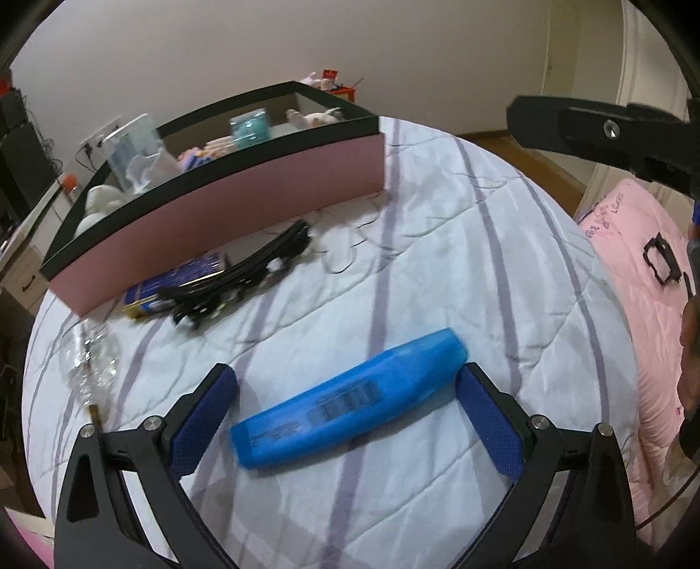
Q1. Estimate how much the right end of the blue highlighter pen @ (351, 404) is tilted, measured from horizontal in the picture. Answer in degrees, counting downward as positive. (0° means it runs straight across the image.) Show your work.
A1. Ends: right (460, 340); left (235, 454)
Result: -27

